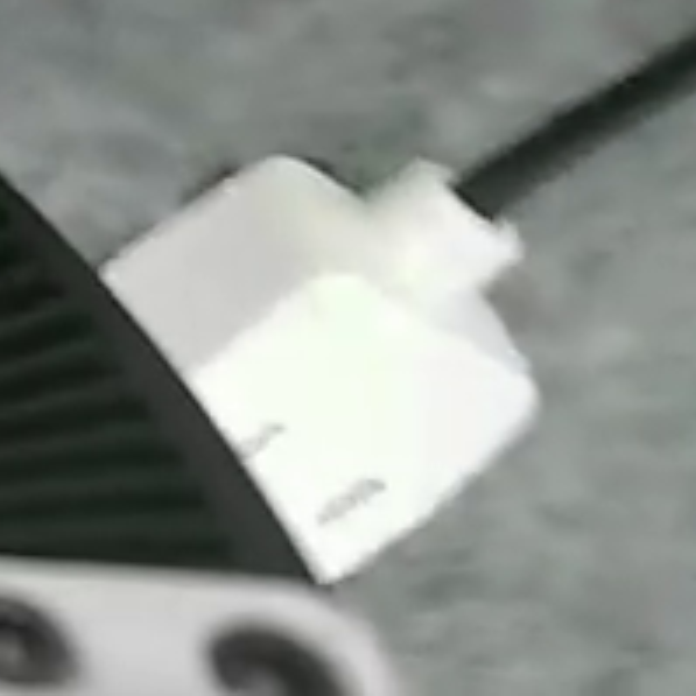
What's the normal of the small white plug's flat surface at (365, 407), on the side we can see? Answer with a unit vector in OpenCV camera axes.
(0.36, 0.66, -0.67)
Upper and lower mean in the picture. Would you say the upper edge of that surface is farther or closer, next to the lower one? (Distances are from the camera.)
Closer
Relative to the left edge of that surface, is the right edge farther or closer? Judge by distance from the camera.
Farther
